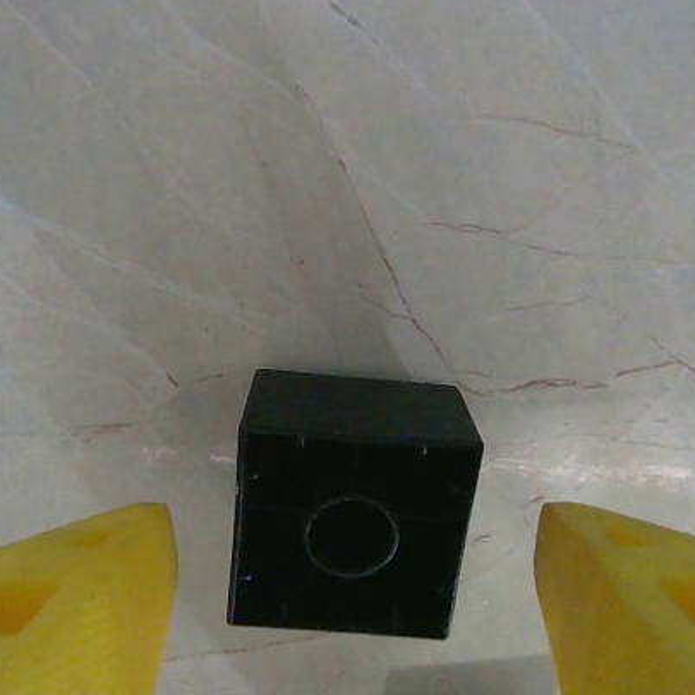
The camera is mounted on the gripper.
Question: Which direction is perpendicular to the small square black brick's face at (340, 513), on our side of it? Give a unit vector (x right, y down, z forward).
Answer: (-0.03, 0.36, -0.93)

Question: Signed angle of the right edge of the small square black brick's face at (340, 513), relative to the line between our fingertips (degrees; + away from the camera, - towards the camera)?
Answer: -1

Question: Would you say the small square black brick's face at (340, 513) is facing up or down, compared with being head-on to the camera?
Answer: Down.

